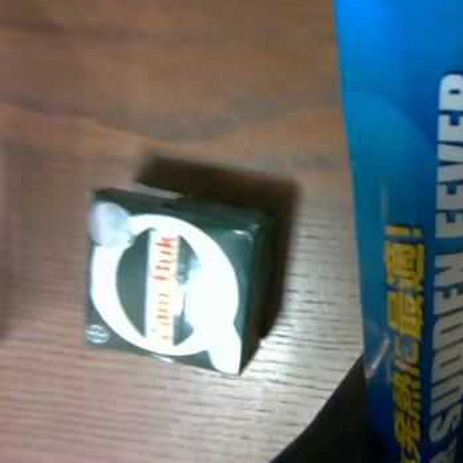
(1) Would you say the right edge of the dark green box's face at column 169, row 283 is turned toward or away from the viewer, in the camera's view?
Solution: toward the viewer
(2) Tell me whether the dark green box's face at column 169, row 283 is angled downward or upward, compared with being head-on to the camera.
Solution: downward
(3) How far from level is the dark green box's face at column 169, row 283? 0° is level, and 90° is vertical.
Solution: 1°
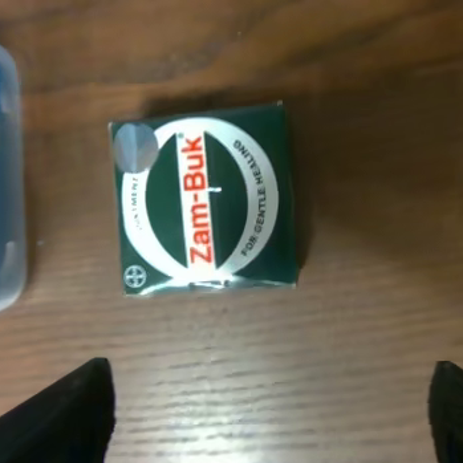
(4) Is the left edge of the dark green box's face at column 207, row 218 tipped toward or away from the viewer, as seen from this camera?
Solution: away from the viewer
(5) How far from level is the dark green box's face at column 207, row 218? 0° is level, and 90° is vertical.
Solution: 0°
